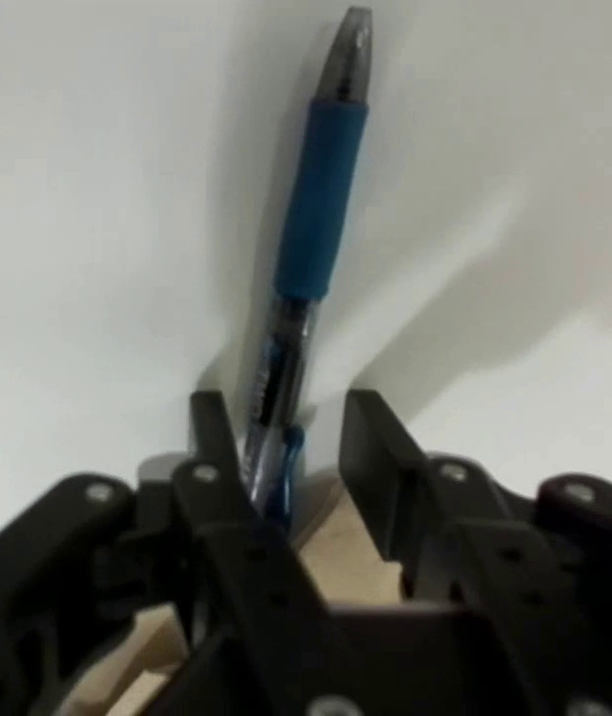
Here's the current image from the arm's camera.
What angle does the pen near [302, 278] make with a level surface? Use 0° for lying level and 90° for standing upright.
1°
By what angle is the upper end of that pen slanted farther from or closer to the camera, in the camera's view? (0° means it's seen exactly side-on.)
19° closer to the camera
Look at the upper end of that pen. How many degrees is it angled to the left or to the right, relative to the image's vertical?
12° to the right
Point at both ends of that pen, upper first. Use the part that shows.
[358, 7] and [251, 522]
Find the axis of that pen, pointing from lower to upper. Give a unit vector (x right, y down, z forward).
[0.19, -0.90, -0.39]
